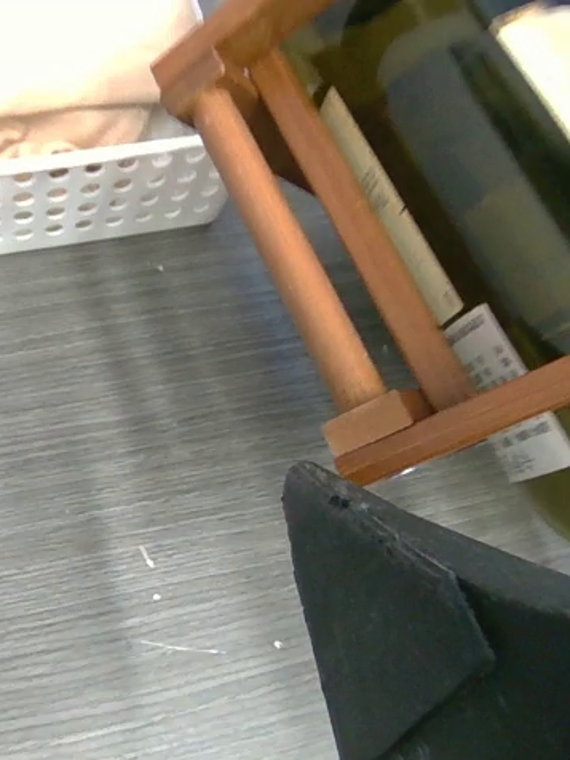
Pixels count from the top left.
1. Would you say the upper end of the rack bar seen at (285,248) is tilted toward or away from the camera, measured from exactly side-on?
away
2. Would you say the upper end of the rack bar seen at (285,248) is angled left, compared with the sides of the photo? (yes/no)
yes
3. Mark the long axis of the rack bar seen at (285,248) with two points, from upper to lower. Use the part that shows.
(202,91) and (366,403)
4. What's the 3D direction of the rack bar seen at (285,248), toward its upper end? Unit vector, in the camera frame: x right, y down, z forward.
x=-0.42, y=-0.89, z=0.16
